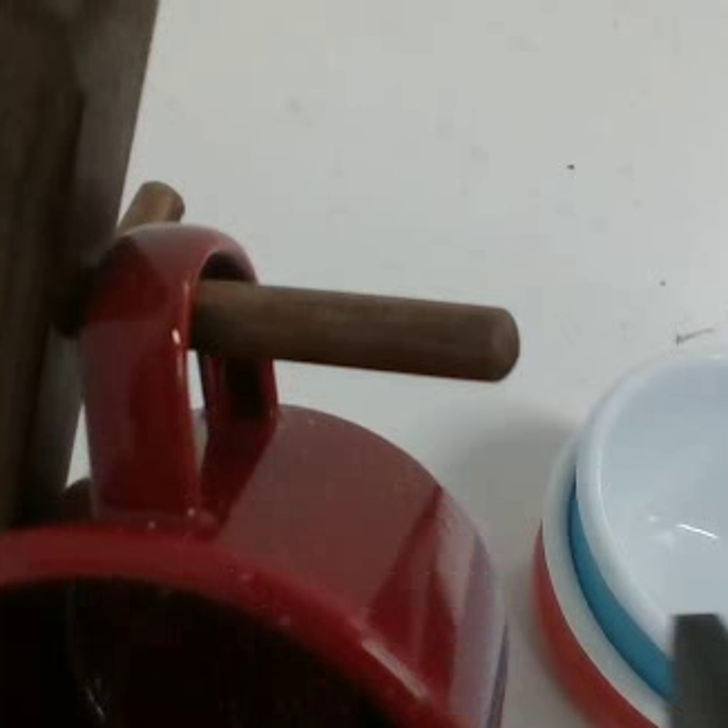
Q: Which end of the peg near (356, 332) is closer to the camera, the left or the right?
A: Right
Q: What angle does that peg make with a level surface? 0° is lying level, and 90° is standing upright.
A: 29 deg
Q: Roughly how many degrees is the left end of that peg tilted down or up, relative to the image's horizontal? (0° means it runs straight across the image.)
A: 6 deg up
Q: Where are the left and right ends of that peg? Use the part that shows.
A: (194, 314) and (520, 349)
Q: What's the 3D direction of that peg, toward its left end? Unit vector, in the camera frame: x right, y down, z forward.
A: (-0.93, -0.11, 0.34)
